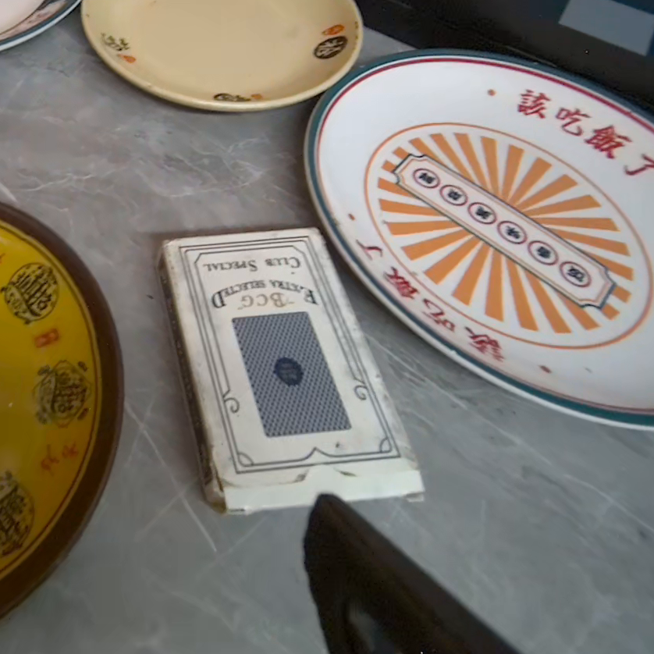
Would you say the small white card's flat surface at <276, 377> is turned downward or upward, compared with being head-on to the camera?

Up.

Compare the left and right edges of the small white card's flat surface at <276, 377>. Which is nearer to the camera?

The left edge.

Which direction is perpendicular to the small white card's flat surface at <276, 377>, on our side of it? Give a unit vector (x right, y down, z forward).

x=0.38, y=-0.44, z=-0.81

